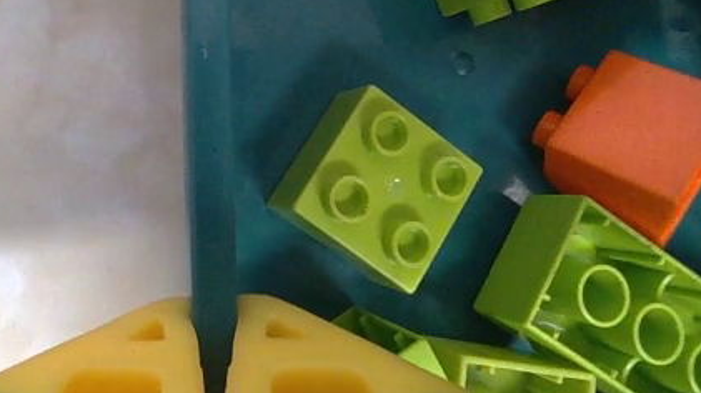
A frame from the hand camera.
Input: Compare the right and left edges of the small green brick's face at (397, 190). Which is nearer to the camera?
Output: the left edge
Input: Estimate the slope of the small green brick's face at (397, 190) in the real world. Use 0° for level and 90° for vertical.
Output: 1°
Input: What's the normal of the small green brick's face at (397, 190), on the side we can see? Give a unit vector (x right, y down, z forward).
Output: x=0.34, y=0.00, z=-0.94
